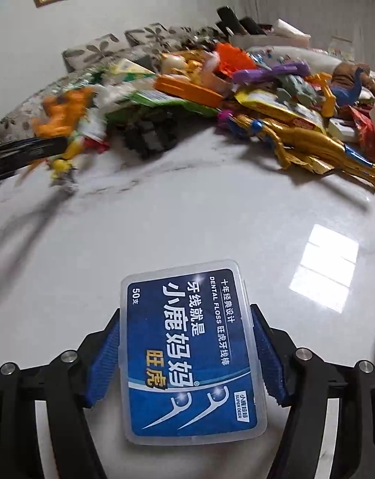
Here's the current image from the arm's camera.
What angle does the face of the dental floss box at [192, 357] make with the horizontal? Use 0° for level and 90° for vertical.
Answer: 1°
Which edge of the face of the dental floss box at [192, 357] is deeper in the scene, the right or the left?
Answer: The left edge
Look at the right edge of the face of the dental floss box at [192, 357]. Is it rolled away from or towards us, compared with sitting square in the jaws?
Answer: Towards us
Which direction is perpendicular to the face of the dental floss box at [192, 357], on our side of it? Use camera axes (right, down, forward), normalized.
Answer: [-0.18, -0.58, -0.79]
